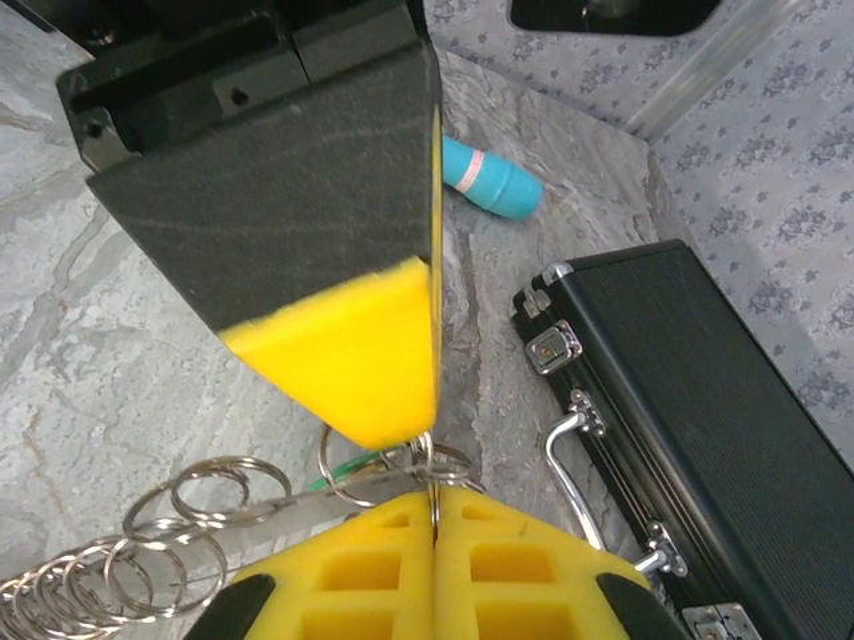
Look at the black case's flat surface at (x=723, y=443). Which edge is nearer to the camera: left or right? the left edge
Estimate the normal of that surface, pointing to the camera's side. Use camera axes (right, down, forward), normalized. x=0.47, y=-0.50, z=-0.73
